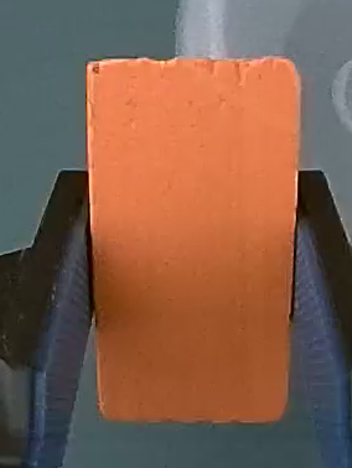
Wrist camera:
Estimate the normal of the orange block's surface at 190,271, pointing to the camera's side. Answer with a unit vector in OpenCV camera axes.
[-0.03, 0.40, -0.92]
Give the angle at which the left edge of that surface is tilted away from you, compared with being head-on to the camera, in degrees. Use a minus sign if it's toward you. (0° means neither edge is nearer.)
1
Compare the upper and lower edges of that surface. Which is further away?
the lower edge
